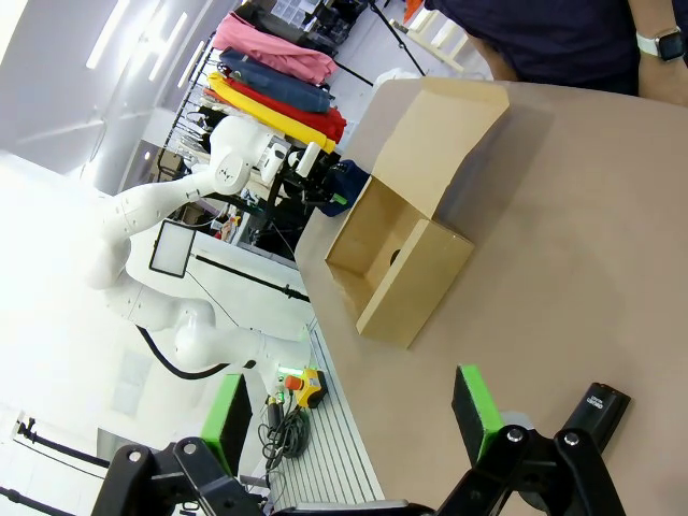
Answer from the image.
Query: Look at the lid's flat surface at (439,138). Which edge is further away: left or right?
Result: Left.
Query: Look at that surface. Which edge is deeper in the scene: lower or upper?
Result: Upper.
